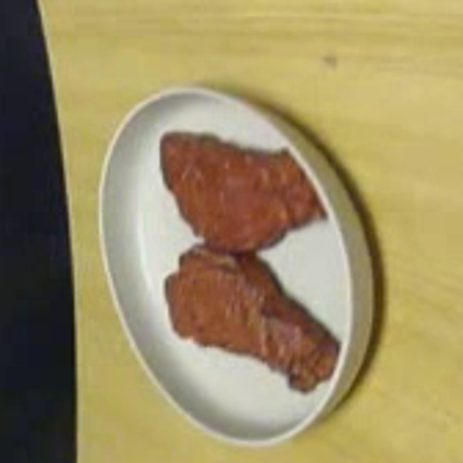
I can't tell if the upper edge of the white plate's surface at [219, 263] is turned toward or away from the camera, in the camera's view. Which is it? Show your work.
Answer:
Normal (right, down, forward): (-0.74, 0.16, -0.65)
Result: toward the camera
